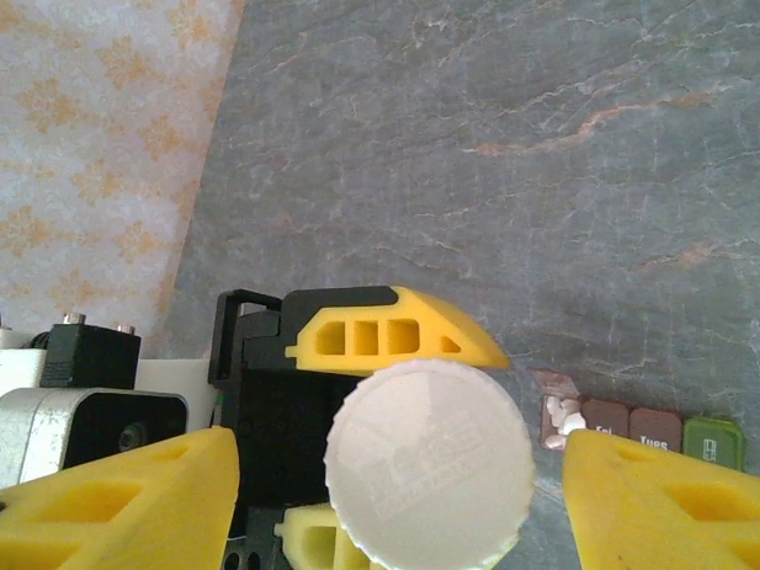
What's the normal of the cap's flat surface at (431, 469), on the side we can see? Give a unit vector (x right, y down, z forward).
x=-0.21, y=-0.23, z=-0.95
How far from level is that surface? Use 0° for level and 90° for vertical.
27 deg
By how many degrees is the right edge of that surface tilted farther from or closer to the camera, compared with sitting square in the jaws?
10 deg closer
